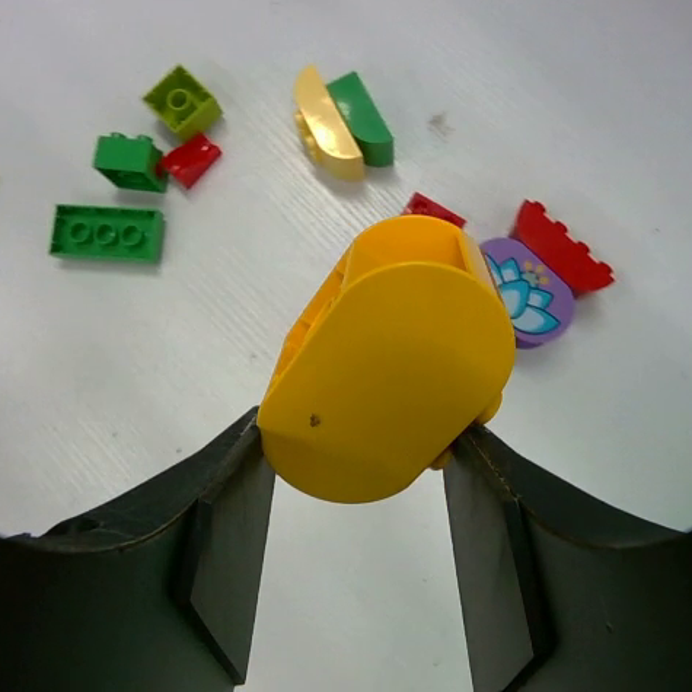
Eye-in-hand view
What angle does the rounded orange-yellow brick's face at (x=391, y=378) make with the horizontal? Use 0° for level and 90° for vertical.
34°
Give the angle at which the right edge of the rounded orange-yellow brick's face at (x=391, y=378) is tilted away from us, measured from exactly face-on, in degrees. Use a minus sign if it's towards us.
-1
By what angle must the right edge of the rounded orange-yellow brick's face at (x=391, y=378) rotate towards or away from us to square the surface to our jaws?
turn it 3° away from us
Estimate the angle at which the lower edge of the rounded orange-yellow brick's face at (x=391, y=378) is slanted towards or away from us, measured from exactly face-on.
30° away from us
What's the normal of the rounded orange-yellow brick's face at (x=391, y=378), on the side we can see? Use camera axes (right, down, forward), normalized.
(-0.08, 0.45, -0.89)
